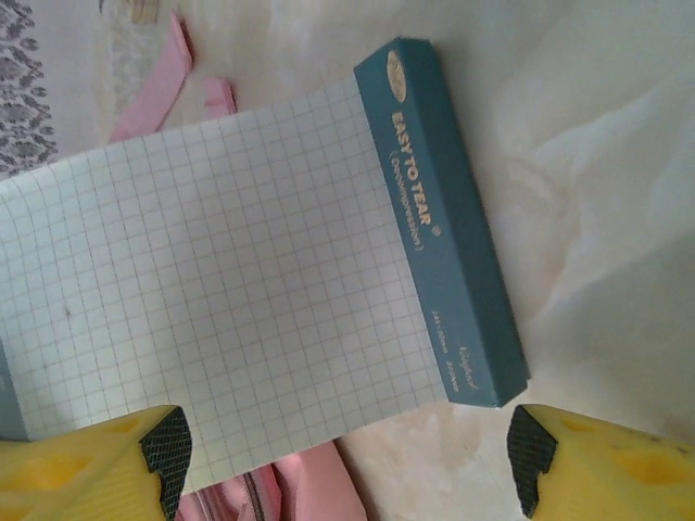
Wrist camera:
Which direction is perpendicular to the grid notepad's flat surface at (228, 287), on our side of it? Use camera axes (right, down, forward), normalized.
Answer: (0.10, -0.04, -0.99)
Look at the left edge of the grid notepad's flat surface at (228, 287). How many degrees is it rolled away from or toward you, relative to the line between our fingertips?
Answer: Toward me by 6°
